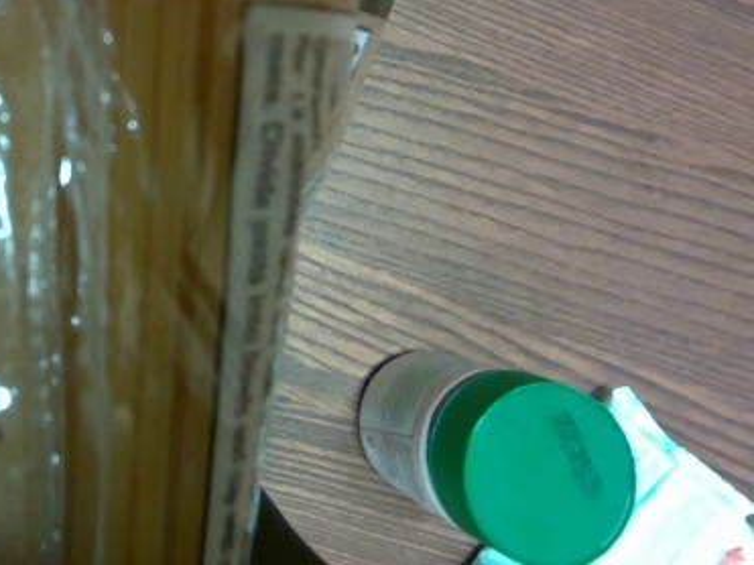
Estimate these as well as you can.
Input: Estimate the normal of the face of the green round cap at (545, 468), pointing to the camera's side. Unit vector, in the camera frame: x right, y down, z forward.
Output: [0.46, 0.03, -0.89]
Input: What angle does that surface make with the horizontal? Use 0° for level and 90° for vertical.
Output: 1 degree
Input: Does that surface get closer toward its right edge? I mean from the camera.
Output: No
